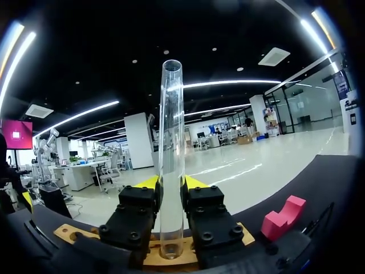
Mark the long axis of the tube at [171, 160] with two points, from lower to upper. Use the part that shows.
[171, 258] and [173, 60]
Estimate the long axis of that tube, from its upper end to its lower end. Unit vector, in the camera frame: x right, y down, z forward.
x=0.00, y=0.99, z=-0.14
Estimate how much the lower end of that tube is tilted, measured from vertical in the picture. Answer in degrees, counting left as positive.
1
